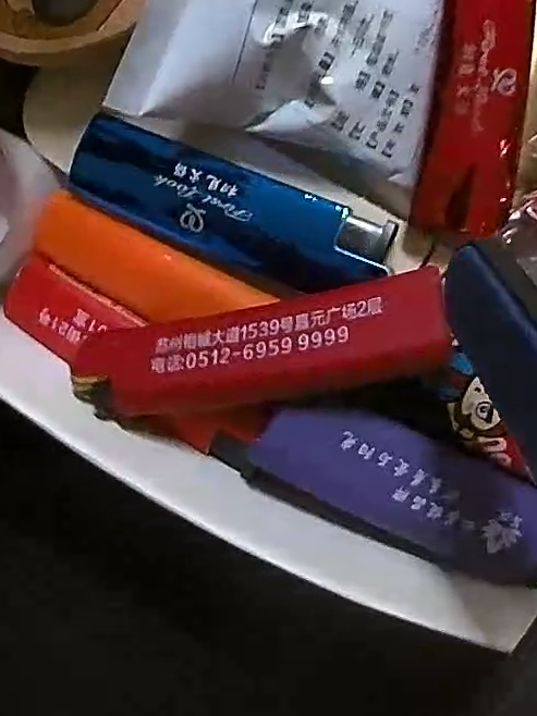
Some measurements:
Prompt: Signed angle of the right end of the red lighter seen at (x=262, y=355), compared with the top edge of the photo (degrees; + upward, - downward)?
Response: 10

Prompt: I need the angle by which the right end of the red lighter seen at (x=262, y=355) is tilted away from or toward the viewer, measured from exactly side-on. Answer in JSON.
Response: {"direction": "toward", "degrees": 19}

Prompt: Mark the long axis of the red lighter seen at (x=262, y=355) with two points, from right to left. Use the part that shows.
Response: (x=449, y=312) and (x=72, y=381)

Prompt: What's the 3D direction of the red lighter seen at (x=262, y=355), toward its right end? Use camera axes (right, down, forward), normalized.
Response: (0.94, -0.17, -0.30)

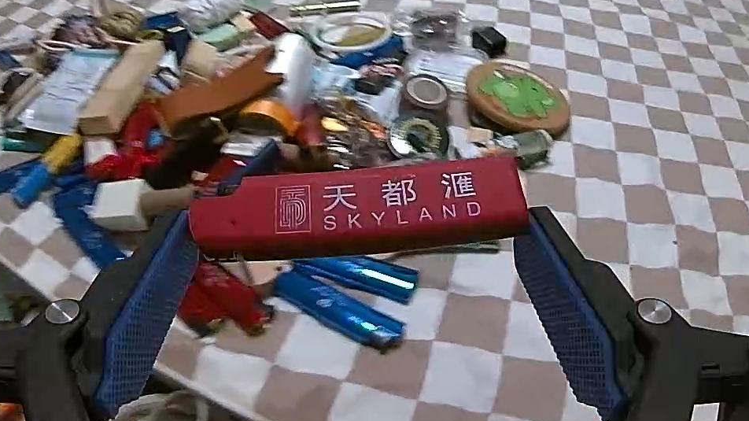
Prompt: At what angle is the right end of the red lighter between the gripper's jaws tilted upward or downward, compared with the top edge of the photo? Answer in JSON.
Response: {"direction": "up", "degrees": 6}

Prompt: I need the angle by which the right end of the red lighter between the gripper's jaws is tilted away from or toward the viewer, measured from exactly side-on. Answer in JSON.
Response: {"direction": "none", "degrees": 0}

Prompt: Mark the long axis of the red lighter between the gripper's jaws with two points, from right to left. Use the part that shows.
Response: (x=526, y=191) and (x=187, y=226)

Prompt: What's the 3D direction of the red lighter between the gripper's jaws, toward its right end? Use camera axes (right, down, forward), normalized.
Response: (0.99, -0.11, 0.04)

